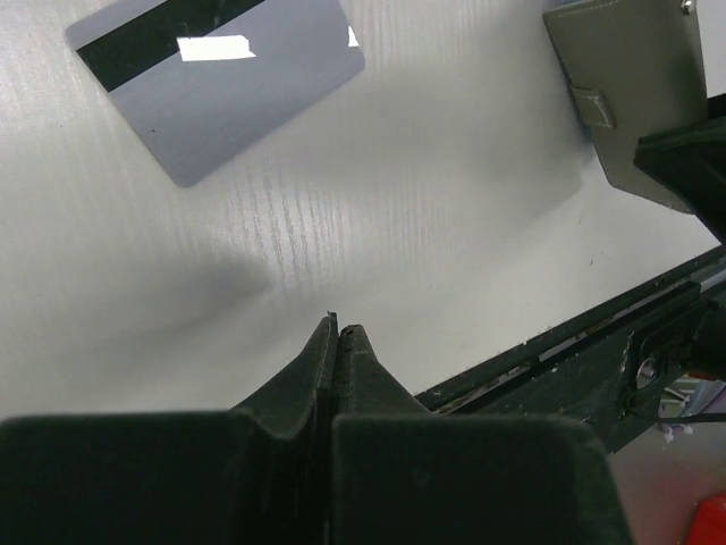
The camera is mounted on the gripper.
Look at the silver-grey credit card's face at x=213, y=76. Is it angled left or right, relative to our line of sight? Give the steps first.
Normal (right, down, forward): (0.51, 0.25, -0.82)
Result: Right.
